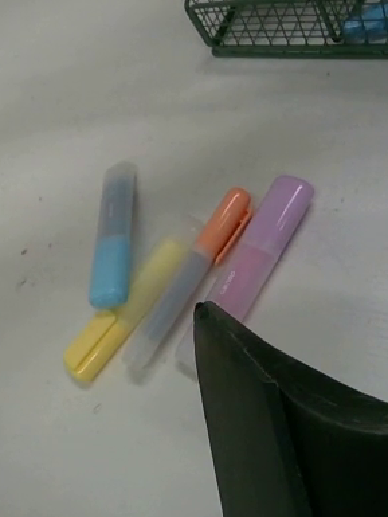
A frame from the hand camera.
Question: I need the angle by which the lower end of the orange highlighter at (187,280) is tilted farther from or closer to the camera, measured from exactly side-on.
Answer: 1° closer to the camera

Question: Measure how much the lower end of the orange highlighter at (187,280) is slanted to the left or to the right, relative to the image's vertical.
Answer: 35° to the left

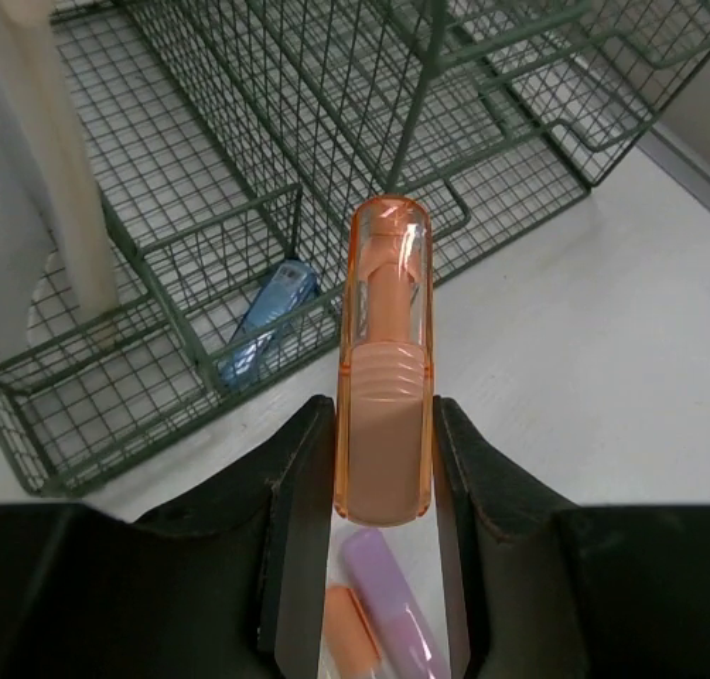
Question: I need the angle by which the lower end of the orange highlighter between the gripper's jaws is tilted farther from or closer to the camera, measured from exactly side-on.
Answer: 4° closer to the camera

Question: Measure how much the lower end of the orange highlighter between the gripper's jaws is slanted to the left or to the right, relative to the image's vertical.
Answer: 0°

